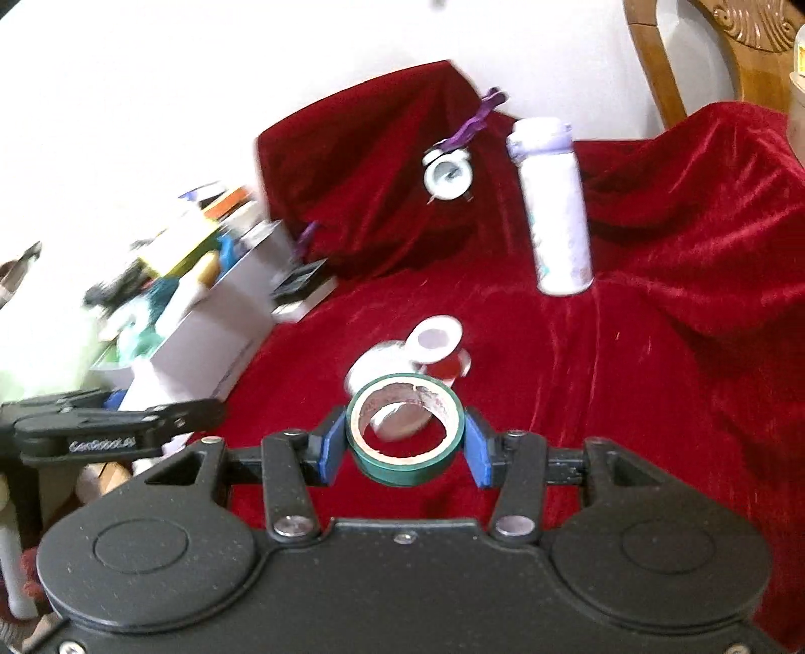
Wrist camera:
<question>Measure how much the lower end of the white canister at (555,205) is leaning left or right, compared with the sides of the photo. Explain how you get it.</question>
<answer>Ends: lower (567,295); upper (536,117)
Result: right by 10°</answer>
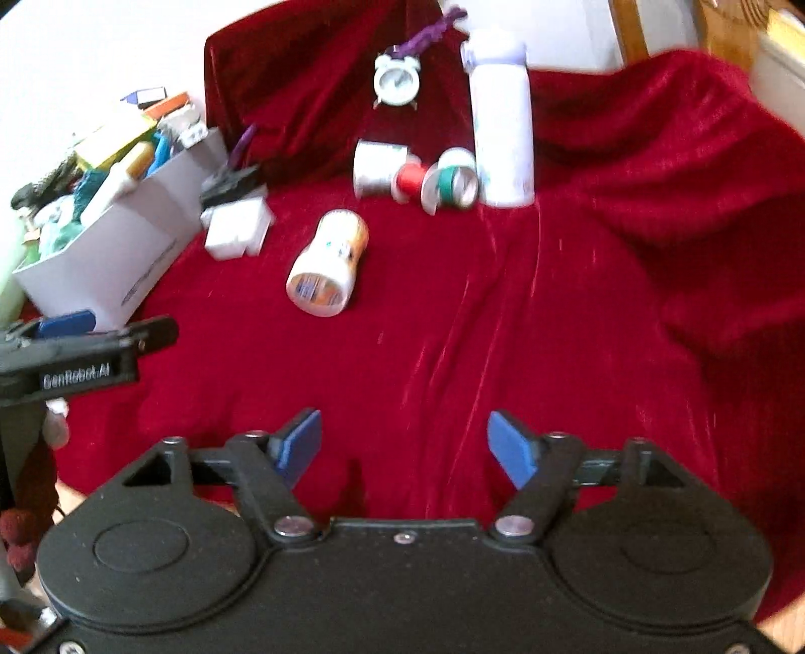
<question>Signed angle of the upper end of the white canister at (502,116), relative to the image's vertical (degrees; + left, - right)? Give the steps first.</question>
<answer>Ends: upper (491,28); lower (509,207)
Result: 6</answer>
